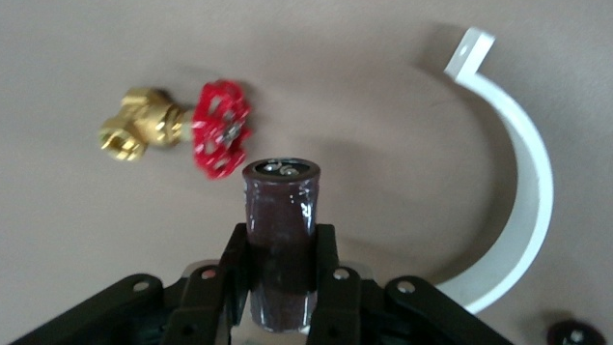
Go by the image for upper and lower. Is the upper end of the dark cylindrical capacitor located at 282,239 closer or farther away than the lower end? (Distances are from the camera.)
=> closer
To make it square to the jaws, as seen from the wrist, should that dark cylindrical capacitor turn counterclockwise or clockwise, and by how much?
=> turn it 2 degrees counterclockwise
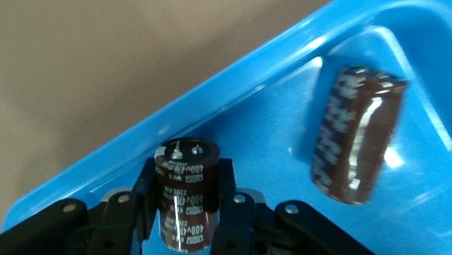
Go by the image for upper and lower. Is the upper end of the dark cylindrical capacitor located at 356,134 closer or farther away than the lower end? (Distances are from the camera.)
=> closer
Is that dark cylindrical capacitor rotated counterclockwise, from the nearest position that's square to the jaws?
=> no
